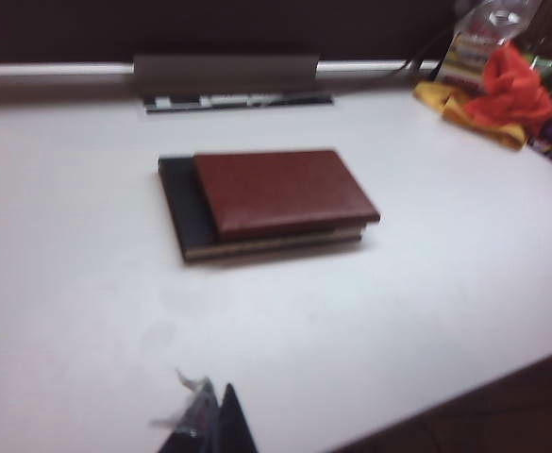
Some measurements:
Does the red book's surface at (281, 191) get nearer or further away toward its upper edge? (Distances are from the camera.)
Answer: Further away.
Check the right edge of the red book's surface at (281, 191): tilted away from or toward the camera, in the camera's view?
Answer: Away.
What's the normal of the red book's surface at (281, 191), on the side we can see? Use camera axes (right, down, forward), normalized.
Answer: (0.22, -0.69, -0.69)
